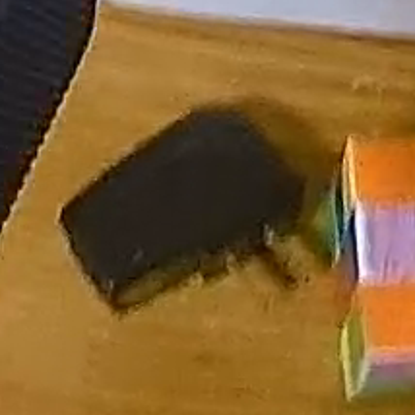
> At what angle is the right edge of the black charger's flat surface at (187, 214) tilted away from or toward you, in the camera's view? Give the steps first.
Normal (right, down, forward): x=-0.02, y=-0.27, z=-0.96
Result: toward by 2 degrees
